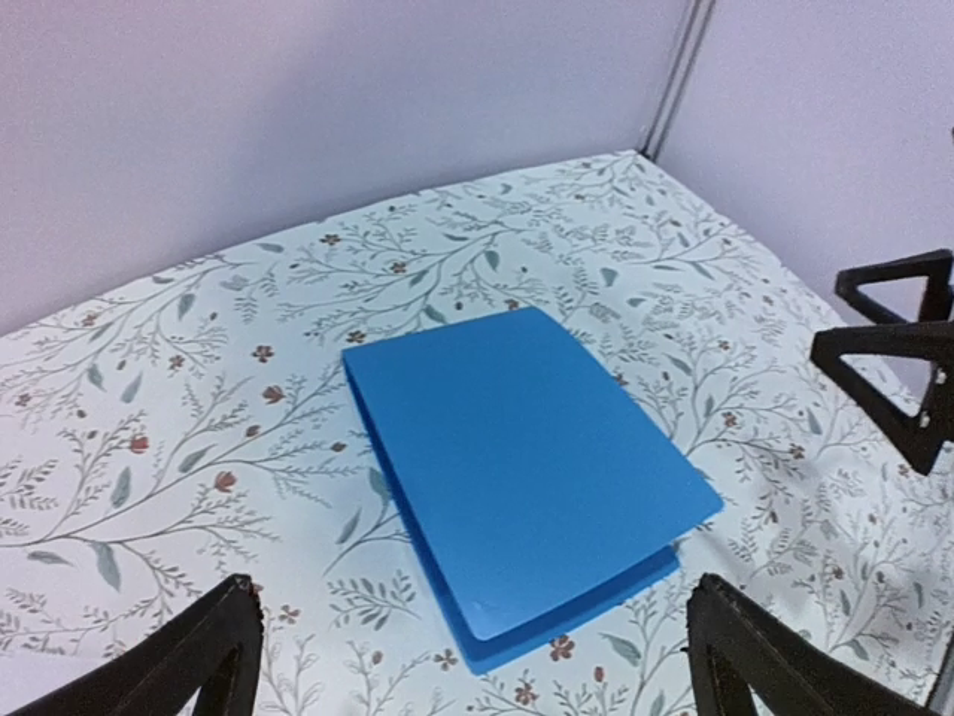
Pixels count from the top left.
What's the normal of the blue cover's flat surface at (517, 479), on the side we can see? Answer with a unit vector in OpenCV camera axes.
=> x=0.04, y=-0.73, z=-0.68
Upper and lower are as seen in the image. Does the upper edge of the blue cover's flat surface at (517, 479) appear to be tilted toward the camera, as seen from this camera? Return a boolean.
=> false
